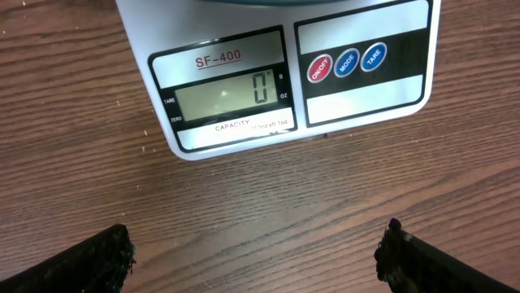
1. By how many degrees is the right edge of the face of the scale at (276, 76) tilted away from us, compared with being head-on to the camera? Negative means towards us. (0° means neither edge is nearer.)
8
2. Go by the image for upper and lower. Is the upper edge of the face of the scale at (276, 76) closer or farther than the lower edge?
Closer
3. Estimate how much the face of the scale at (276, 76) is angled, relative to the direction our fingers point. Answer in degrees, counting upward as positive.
0
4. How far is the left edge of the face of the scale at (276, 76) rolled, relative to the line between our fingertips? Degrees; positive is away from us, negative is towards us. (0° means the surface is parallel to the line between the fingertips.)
-4
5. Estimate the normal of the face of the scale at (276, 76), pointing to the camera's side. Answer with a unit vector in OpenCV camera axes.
[0.07, 0.44, -0.90]
